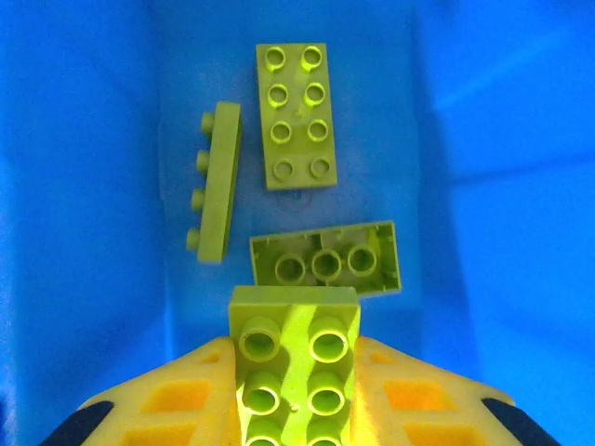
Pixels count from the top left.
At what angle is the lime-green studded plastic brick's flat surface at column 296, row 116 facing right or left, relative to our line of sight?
9° right
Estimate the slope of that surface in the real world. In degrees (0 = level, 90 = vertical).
2°
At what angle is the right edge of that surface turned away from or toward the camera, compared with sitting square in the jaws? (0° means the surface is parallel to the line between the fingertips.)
8° away from the camera
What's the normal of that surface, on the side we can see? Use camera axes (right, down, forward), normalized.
x=0.15, y=0.01, z=-0.99
